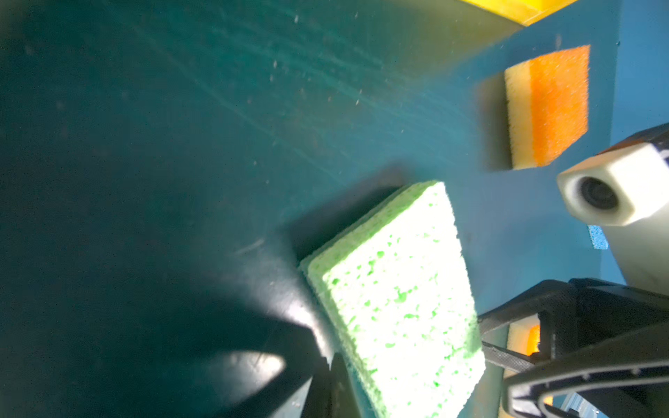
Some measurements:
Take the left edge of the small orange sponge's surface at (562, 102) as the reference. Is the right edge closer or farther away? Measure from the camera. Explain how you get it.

Normal (right, down, forward): [0.52, 0.00, -0.86]
Result: farther away

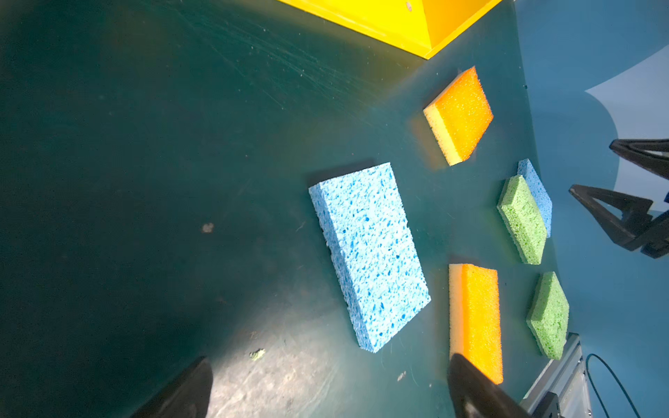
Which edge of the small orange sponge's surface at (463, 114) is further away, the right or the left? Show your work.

Normal (right, down, forward): [0.55, -0.12, -0.82]
Result: right

